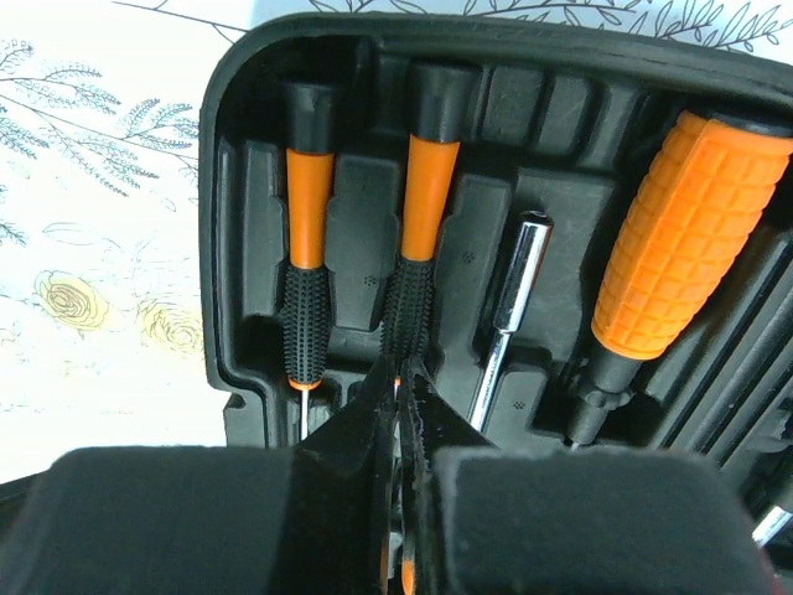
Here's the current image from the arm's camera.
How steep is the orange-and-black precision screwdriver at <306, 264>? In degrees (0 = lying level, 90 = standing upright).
1°
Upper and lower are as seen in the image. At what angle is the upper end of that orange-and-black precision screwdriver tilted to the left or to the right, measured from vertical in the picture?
To the right by 1°
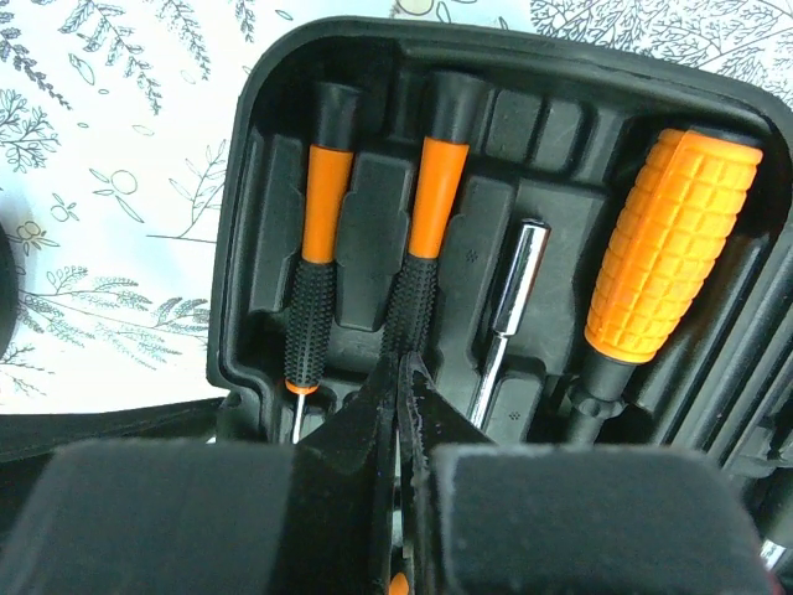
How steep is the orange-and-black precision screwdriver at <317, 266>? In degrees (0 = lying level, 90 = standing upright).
0°
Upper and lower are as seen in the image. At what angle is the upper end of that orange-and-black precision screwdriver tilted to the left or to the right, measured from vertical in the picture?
To the right by 7°
